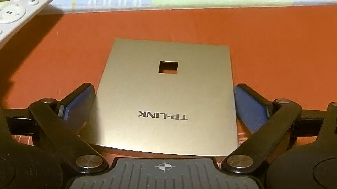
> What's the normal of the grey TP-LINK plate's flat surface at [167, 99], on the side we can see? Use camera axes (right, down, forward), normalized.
(0.01, -0.56, -0.83)
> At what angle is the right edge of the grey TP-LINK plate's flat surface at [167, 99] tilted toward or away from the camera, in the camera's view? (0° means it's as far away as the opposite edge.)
0 degrees
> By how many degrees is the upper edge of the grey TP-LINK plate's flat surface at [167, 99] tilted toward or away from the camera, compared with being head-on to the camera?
away from the camera by 33 degrees
